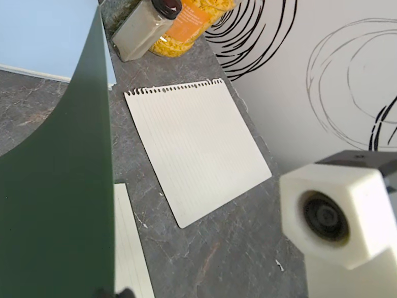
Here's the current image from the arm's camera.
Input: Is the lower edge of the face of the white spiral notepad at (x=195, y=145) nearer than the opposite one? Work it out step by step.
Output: Normal (right, down, forward): (0.70, -0.39, -0.60)
Result: yes
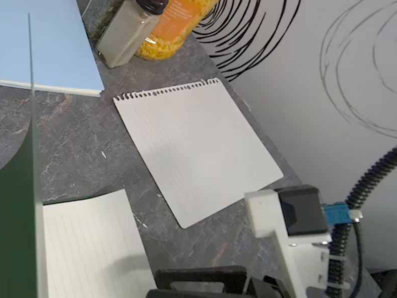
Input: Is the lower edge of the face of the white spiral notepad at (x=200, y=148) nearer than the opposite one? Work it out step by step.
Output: Normal (right, down, forward): (0.67, -0.48, -0.57)
Result: yes
